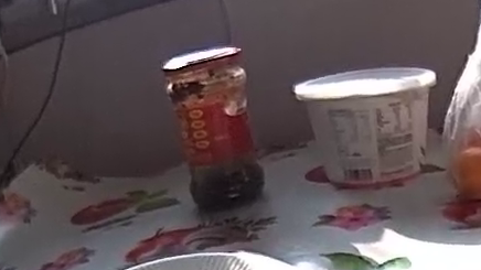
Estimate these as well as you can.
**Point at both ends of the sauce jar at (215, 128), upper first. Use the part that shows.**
(202, 50) and (230, 207)

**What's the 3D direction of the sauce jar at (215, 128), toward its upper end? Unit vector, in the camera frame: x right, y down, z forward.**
[-0.18, -0.96, -0.22]

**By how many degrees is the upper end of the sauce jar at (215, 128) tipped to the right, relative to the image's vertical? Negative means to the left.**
-10

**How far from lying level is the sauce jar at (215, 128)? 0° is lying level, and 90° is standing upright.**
88°.

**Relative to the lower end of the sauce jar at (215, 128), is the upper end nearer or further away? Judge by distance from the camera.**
Nearer.

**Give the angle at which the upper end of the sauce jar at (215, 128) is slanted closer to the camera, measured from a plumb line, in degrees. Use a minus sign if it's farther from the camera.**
1

